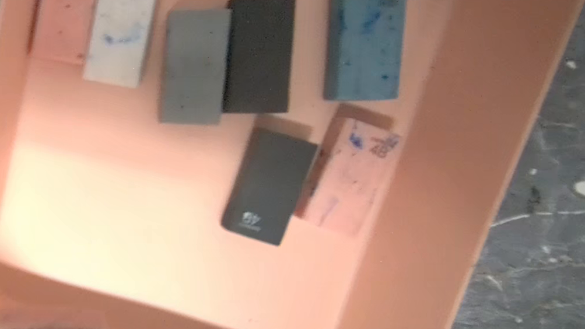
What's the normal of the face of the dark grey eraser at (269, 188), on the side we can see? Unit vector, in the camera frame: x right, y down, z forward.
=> (0.44, 0.12, -0.89)
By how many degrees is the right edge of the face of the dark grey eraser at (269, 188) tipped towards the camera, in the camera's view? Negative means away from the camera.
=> -24
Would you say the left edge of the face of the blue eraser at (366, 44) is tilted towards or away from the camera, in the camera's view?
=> towards the camera
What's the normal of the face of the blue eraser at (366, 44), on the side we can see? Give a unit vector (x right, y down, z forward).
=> (0.44, 0.12, -0.89)
